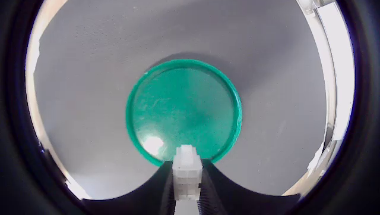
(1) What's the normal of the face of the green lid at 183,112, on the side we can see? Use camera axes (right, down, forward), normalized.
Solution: [0.09, 0.15, -0.98]
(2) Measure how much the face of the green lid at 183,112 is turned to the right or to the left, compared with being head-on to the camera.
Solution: Right by 3 degrees.
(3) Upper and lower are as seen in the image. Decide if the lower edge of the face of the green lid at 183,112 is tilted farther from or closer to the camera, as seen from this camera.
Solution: Farther.
